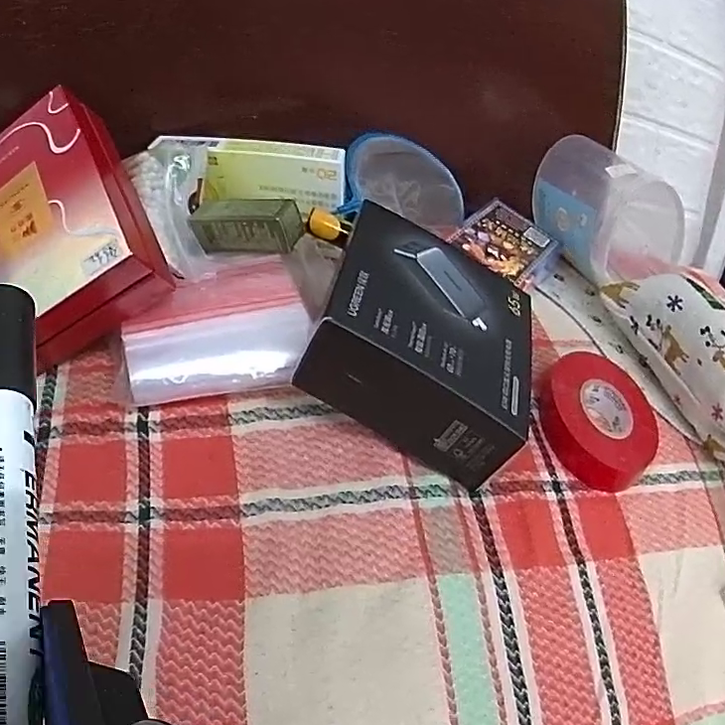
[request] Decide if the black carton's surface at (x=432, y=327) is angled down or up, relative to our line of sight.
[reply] Up
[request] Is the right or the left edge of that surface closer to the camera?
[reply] Left
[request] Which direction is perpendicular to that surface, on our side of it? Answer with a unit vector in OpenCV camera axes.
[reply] [0.41, -0.60, -0.69]
